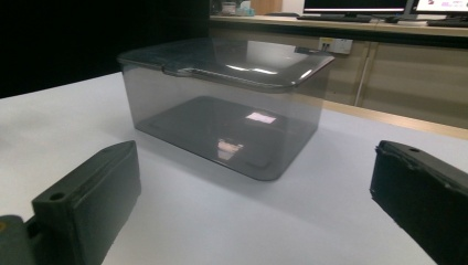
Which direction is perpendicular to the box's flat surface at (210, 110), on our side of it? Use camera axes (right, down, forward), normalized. x=-0.55, y=0.41, z=-0.73
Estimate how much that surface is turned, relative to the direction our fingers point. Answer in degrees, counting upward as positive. -11
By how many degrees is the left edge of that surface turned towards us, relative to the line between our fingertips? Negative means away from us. -34
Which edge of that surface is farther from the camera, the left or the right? Left.
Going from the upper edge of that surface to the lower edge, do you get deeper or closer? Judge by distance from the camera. Deeper.
